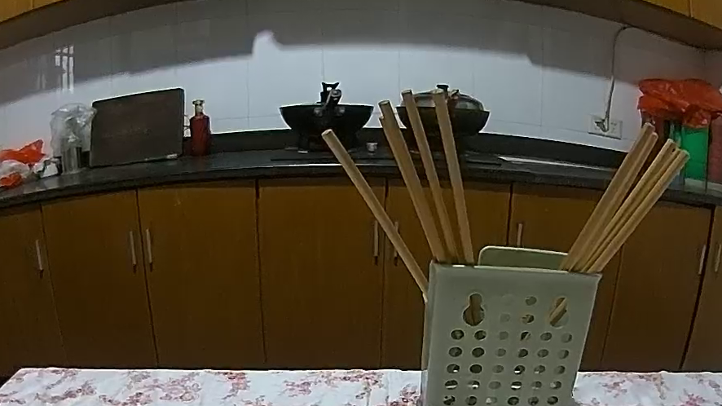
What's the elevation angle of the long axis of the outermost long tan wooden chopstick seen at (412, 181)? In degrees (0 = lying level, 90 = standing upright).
63°.

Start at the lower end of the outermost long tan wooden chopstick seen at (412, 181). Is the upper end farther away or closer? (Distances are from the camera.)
Closer.

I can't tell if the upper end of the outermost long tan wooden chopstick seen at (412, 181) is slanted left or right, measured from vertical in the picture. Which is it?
Left.

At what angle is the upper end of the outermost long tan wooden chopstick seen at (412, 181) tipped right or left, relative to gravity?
22° left.

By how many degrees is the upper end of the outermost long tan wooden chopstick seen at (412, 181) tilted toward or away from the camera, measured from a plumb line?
17° toward the camera.

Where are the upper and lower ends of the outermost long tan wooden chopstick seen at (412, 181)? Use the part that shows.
(380, 102) and (441, 263)

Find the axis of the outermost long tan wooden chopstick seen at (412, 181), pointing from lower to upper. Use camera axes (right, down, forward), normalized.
(-0.37, -0.85, -0.37)

